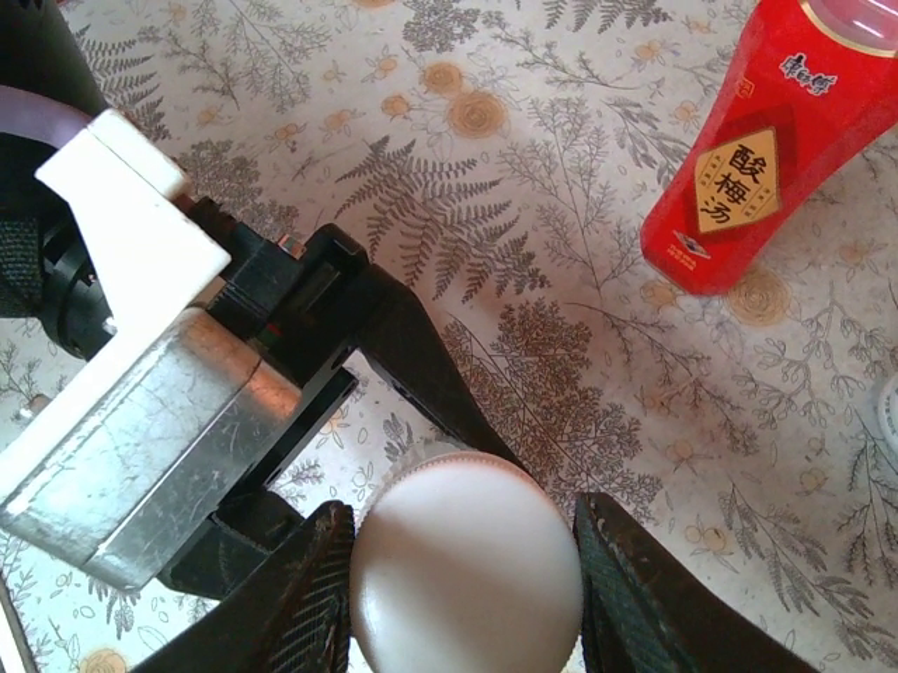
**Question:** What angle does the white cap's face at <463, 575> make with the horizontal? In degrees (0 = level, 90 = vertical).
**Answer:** 4 deg

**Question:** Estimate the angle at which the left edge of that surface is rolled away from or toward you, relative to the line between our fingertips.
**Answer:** 0 deg

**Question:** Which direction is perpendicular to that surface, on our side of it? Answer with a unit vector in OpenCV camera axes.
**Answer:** x=-0.02, y=-0.27, z=-0.96

